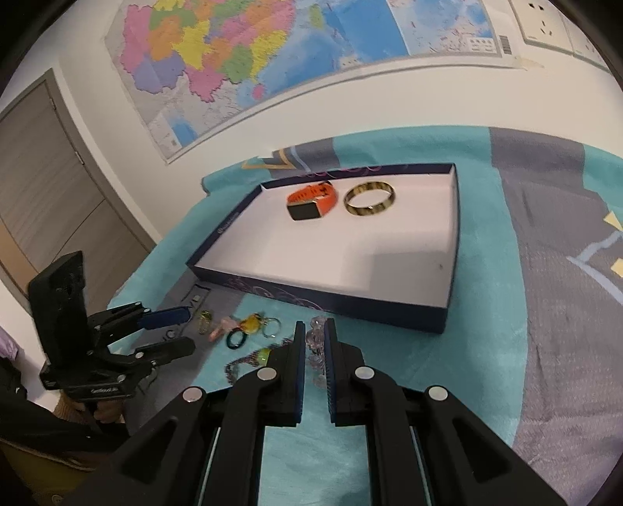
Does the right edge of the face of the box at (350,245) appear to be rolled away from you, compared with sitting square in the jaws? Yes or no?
No.
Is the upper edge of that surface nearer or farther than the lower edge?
Farther.
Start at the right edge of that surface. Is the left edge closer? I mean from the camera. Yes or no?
No.
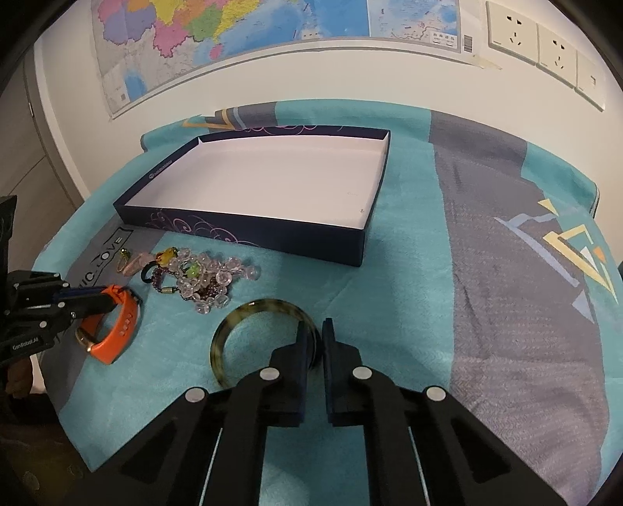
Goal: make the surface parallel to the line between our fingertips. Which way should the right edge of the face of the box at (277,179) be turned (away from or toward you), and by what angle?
Turn it away from me by 6 degrees.
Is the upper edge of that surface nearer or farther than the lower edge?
Farther.
